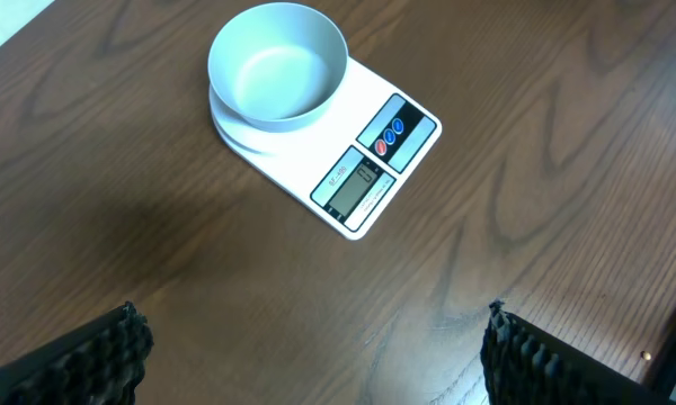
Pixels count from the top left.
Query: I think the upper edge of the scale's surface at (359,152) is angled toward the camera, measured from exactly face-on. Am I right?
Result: no
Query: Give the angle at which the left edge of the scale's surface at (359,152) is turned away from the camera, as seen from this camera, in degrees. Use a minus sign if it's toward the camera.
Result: -11
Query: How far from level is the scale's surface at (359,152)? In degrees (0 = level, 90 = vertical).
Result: 7°
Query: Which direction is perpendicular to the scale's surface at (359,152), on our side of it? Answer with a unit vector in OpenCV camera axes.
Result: x=0.13, y=-0.22, z=-0.97
